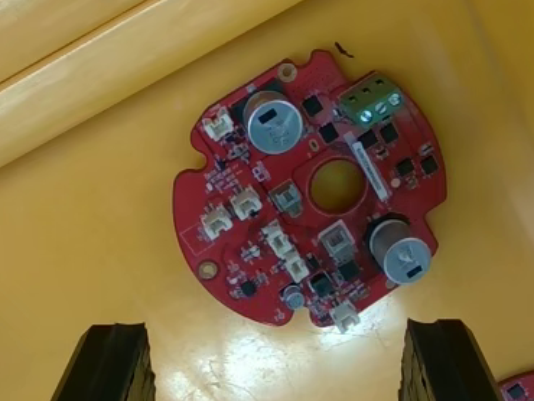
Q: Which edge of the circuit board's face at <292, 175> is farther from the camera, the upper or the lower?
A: lower
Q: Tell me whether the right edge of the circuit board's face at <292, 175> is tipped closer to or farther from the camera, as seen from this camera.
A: farther
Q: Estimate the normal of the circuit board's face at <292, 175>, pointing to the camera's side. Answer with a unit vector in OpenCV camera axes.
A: (0.17, 0.42, -0.89)
